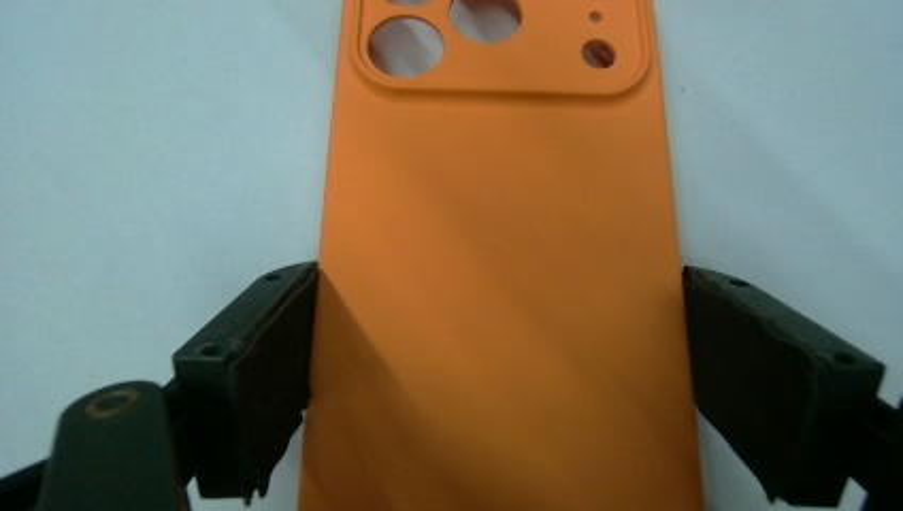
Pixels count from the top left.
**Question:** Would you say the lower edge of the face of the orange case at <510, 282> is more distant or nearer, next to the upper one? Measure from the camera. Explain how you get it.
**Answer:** Normal (right, down, forward): x=-0.01, y=-0.20, z=-0.98
Result: nearer

